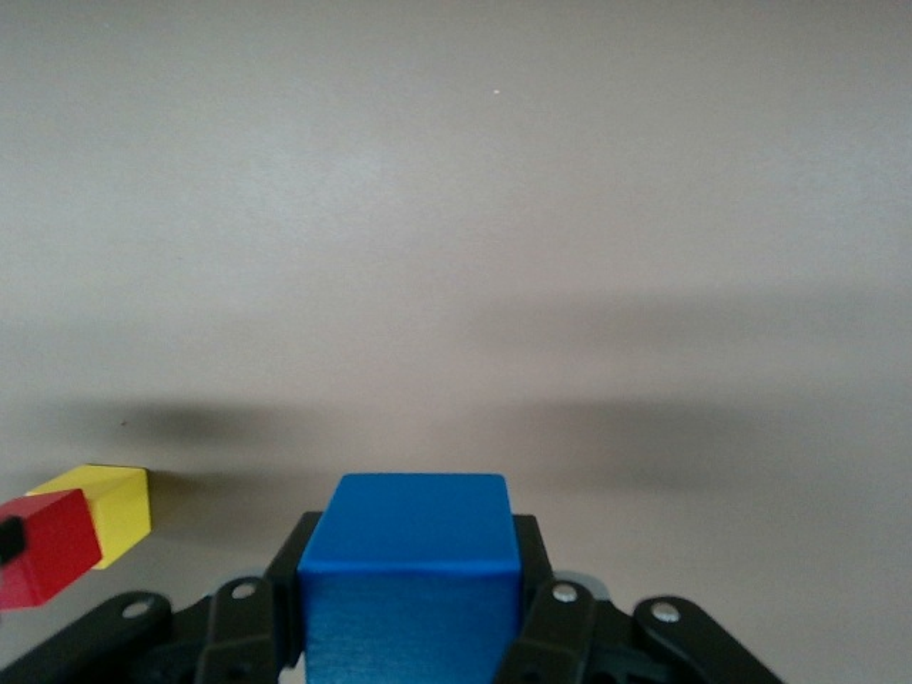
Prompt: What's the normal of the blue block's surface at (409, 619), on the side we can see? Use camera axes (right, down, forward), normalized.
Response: x=0.00, y=0.11, z=-0.99

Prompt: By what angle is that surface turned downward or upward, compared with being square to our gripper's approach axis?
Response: 0 degrees

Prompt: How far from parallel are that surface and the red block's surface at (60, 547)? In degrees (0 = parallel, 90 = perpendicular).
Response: 86 degrees

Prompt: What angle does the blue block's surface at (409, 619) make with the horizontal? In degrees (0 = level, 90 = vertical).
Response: 7 degrees

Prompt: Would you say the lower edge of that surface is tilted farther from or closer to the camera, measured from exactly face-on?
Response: Farther from the camera

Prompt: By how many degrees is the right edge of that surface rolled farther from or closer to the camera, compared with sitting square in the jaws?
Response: 0 degrees

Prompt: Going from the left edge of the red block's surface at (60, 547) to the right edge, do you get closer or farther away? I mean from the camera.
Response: Farther away

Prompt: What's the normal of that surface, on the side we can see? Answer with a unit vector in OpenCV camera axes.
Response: x=0.99, y=-0.12, z=-0.09

